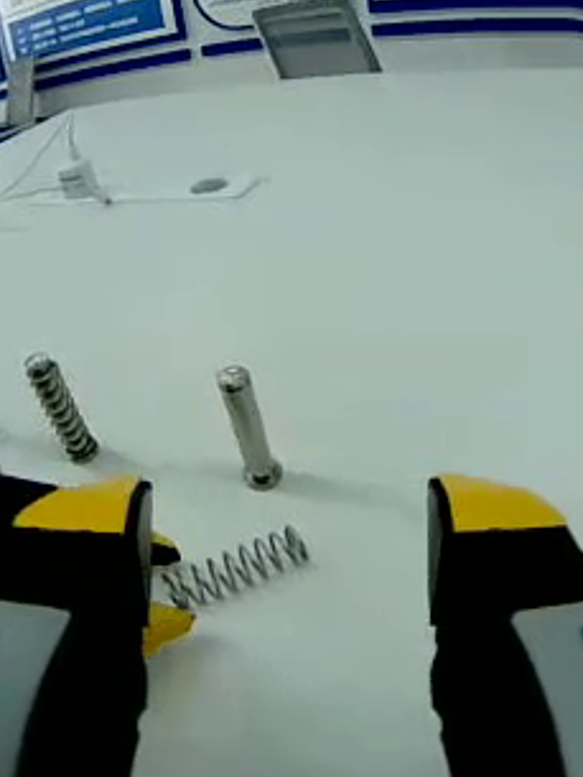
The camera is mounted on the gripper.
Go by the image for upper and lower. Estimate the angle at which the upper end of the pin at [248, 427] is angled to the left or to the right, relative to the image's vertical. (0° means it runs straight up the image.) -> 17° left
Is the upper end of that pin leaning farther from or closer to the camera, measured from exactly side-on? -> closer
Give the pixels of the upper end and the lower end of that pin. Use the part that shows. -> [229, 365] and [267, 489]
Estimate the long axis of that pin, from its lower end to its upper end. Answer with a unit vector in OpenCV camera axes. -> x=-0.15, y=-0.73, z=-0.66
